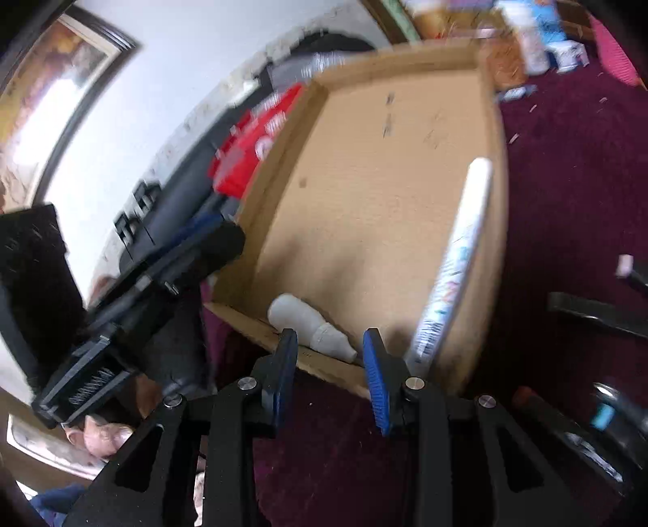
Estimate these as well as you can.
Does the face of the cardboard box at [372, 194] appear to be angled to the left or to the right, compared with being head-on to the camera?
left
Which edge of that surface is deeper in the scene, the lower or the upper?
upper
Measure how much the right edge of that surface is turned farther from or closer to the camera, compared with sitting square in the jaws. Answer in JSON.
{"direction": "closer", "degrees": 35}
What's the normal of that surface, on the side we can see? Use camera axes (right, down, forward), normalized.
[-0.58, -0.32, -0.75]
